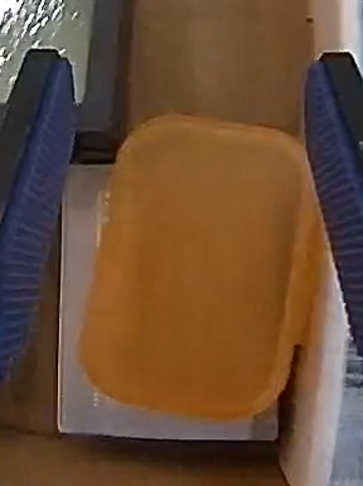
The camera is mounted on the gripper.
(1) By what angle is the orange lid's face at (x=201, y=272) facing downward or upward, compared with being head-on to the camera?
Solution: Downward by 2°.
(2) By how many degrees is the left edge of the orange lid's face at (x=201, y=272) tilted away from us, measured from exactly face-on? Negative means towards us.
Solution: 3
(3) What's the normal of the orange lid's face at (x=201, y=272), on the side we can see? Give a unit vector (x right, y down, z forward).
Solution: [-0.08, 0.00, -1.00]
